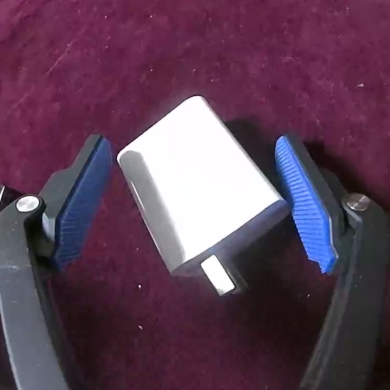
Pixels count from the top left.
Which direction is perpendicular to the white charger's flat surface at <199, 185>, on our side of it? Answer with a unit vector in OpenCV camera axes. [-0.43, -0.28, -0.86]
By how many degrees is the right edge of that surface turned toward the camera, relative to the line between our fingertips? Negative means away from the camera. 26
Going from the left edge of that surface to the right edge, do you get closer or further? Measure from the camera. Closer.
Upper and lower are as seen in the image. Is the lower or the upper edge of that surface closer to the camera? Lower.
